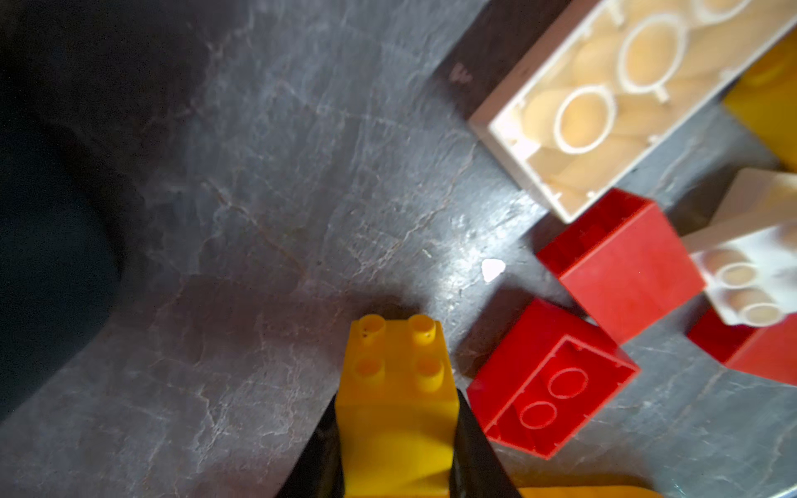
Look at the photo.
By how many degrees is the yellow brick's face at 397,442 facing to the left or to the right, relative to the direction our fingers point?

0°

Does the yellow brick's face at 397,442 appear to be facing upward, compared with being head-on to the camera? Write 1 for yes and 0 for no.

0

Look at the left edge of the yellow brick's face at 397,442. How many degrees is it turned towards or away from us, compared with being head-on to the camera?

2° towards

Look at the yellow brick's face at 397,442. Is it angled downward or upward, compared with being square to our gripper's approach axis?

up

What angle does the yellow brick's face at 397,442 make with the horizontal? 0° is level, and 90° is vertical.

10°

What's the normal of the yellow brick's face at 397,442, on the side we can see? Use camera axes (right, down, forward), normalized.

(0.03, 0.26, -0.97)

